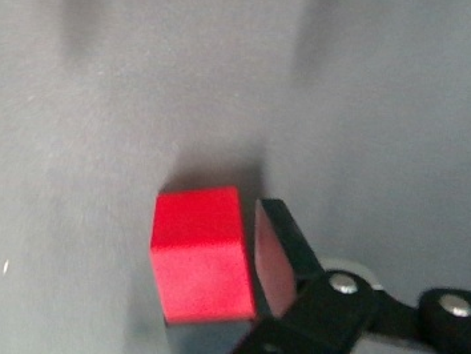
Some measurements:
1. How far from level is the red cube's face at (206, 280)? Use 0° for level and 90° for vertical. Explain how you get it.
Normal (right, down, forward): x=0.07, y=0.49, z=-0.87
Up: x=0.08, y=0.51, z=-0.85
Result: 2°
